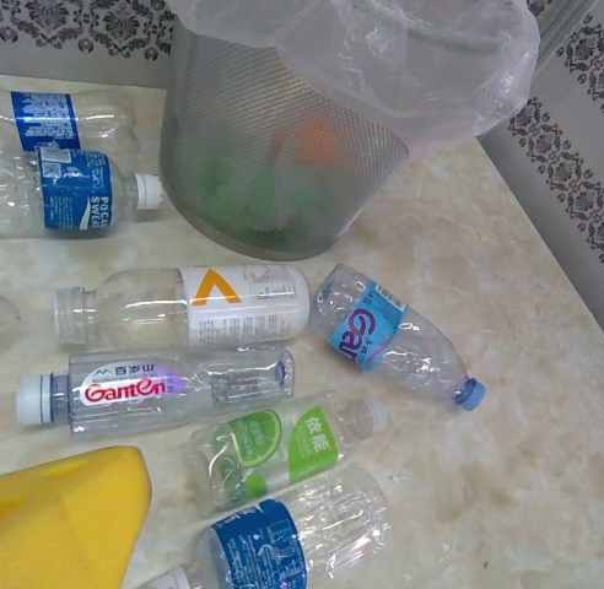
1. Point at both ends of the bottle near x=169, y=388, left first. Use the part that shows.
x=16, y=410 and x=294, y=371
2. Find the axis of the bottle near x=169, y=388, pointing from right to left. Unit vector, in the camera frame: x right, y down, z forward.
(-0.90, 0.04, -0.43)
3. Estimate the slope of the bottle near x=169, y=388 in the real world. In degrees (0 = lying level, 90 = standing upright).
0 degrees
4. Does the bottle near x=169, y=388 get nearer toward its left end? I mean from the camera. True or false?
true
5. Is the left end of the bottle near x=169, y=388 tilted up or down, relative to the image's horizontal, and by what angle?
down by 8 degrees
